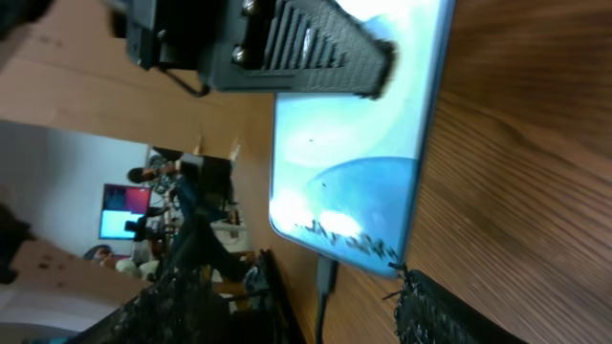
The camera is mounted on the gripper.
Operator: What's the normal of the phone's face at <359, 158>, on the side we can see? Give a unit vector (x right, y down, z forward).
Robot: x=-0.60, y=0.19, z=-0.78
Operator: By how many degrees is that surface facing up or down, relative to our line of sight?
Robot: 10 deg down.
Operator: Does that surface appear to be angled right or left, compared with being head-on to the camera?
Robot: Left.
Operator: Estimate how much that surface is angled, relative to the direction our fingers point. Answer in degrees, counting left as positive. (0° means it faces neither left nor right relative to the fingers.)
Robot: 37
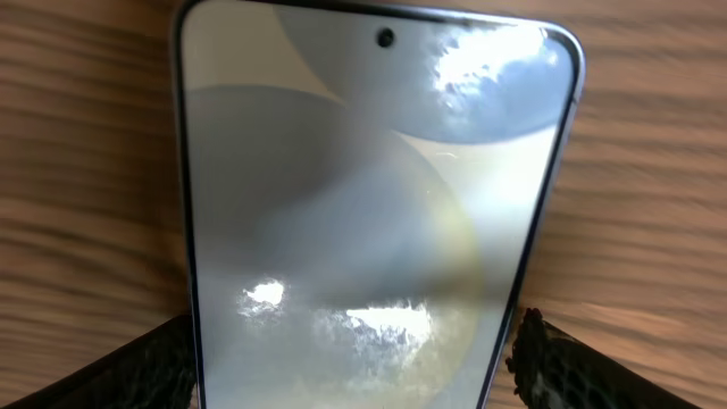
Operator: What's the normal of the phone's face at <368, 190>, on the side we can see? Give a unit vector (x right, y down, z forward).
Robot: x=0.05, y=0.35, z=-0.93
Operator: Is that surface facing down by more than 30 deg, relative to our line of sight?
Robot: Nope.
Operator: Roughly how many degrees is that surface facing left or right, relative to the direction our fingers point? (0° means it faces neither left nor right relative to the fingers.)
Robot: 3 deg right.
